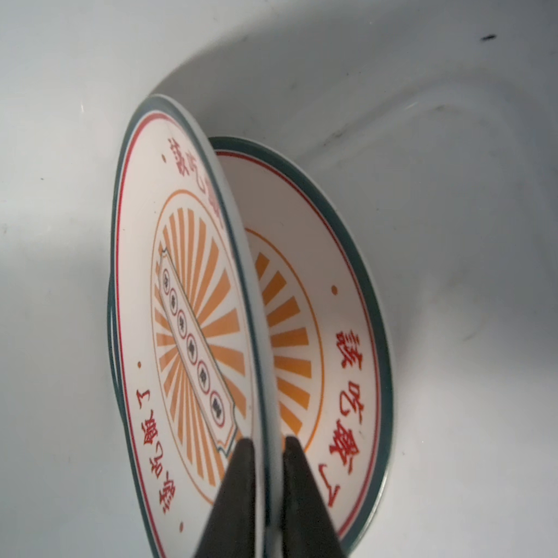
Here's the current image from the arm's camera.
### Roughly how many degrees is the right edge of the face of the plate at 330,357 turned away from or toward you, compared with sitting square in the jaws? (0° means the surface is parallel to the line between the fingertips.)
Toward by 40 degrees

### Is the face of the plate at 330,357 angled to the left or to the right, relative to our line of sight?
Left

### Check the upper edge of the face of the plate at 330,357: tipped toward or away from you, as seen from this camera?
Toward

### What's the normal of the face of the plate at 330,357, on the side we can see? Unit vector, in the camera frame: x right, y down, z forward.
x=-0.59, y=0.08, z=-0.80

